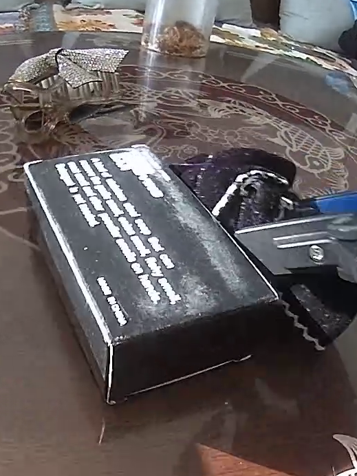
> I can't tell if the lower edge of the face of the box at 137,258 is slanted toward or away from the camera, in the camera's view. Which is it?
Toward the camera.
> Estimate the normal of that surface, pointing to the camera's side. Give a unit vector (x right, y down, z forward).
[0.16, -0.75, -0.64]
